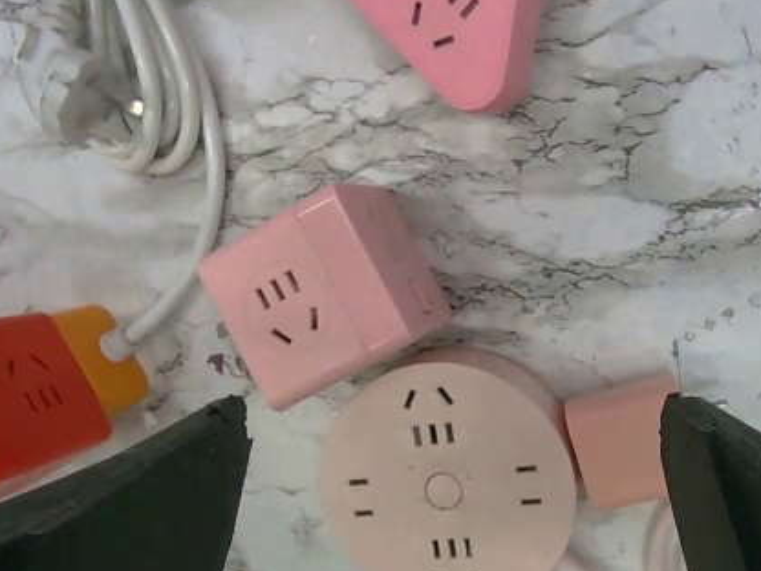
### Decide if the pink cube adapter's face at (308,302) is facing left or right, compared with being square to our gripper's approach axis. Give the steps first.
Normal (right, down, forward): (-0.33, 0.10, -0.94)
Fingers: (0.09, -0.73, 0.68)
Result: Left

